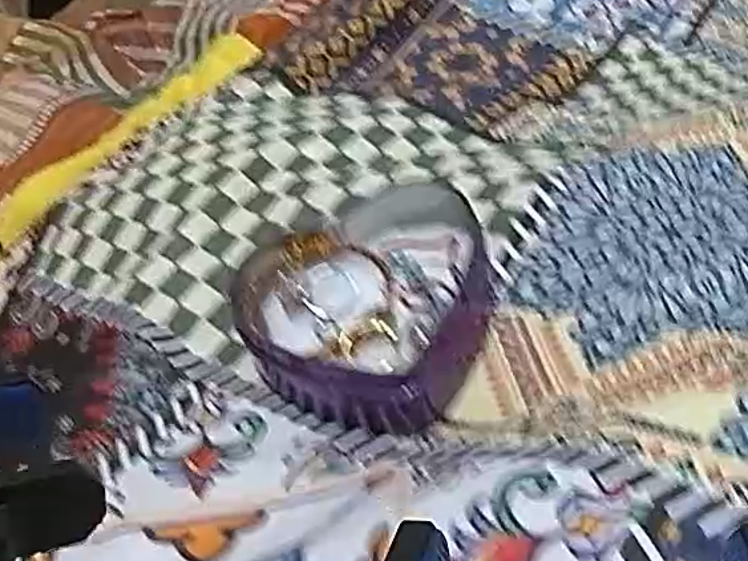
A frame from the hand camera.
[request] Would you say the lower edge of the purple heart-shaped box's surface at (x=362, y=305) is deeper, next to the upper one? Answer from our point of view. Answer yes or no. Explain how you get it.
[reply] Normal (right, down, forward): (-0.29, -0.69, -0.67)
Result: no
